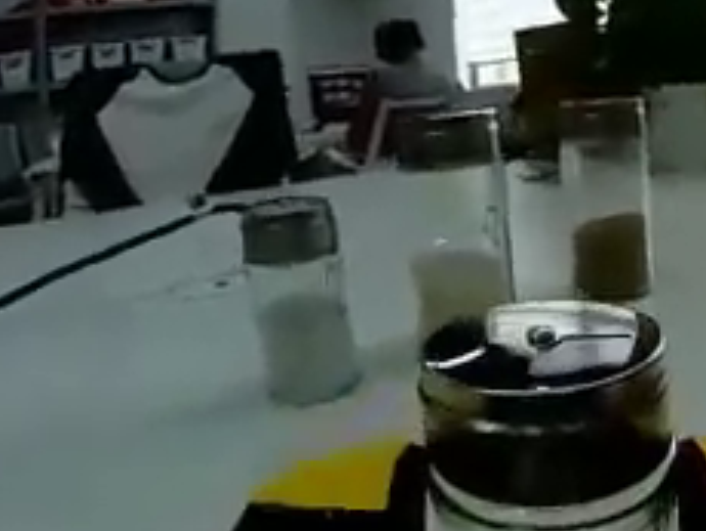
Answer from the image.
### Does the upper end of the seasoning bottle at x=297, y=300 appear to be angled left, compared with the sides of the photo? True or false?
true

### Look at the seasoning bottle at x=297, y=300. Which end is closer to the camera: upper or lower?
the upper end

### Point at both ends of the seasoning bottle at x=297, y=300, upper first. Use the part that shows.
x=282, y=197 and x=316, y=403

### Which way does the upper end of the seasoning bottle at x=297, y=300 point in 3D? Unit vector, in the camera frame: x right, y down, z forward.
(-0.12, -0.97, -0.22)

